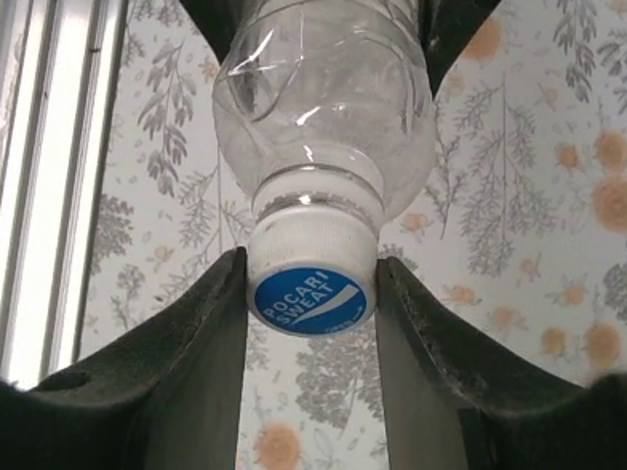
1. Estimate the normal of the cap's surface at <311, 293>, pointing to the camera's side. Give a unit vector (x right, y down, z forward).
(-0.02, 0.65, -0.76)
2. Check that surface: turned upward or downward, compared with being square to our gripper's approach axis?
upward
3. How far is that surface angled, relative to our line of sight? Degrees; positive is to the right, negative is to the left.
-1
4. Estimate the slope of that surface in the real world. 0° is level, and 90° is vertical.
44 degrees
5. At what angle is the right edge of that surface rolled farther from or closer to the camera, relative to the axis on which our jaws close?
0 degrees
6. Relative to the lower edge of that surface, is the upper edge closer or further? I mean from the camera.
closer
